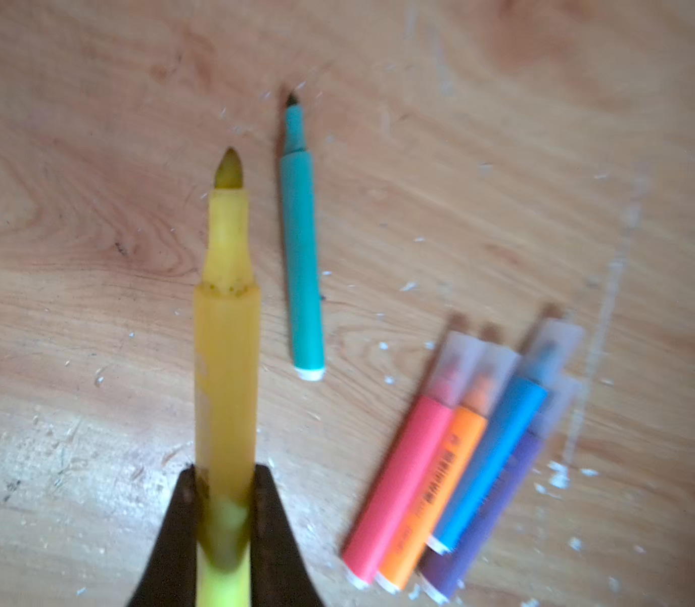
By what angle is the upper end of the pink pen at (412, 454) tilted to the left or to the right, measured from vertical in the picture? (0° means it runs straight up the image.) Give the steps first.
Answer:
Ends: upper (470, 336); lower (350, 580)
Result: 26° right.
